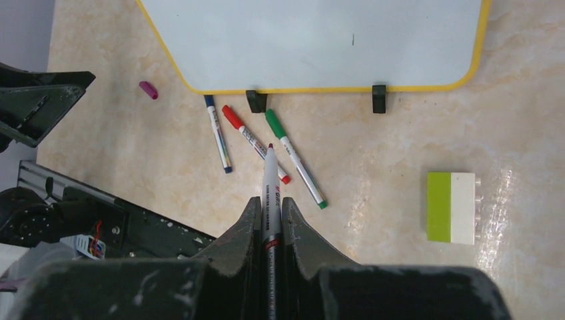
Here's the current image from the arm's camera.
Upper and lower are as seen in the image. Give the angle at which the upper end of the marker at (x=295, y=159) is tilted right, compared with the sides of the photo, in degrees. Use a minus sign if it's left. -31
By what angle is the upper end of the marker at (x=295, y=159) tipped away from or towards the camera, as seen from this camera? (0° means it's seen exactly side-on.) Away by 14°.
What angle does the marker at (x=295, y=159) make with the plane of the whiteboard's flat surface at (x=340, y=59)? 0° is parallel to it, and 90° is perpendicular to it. 33°.
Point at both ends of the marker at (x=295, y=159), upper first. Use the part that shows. (x=266, y=110) and (x=324, y=208)
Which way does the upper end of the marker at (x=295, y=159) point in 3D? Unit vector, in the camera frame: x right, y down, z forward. [-0.49, -0.84, 0.25]
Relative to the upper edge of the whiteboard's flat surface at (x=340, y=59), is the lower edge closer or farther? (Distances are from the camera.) Farther.
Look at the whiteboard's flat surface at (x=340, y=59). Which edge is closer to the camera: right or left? Right.
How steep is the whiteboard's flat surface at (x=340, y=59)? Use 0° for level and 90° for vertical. 47°.
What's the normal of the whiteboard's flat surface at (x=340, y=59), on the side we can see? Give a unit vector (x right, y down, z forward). [-0.39, 0.71, -0.59]
